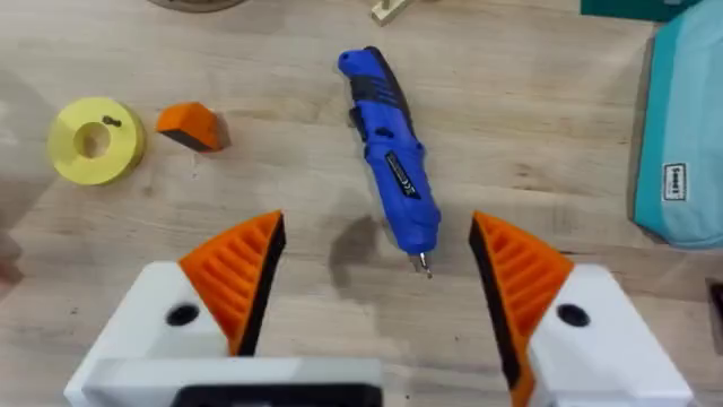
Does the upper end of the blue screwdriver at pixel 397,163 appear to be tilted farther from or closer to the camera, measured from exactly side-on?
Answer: Farther
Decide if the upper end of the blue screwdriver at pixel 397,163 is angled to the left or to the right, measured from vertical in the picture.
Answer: Left
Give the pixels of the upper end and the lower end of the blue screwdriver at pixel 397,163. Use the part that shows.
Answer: 364,45 and 430,277
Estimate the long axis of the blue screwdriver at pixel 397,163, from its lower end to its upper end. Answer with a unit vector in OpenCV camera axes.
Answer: [-0.26, -0.96, 0.13]
